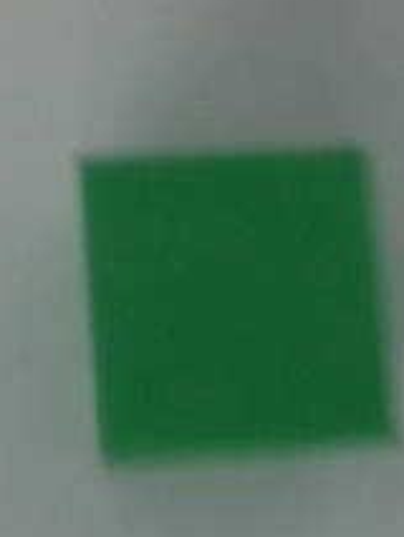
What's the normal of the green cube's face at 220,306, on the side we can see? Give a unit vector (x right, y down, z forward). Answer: [0.05, -0.13, -0.99]
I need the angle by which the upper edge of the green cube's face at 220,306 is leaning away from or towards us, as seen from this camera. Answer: Away from us by 6°
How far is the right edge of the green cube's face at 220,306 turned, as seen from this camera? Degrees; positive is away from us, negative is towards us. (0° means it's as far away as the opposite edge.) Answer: 4
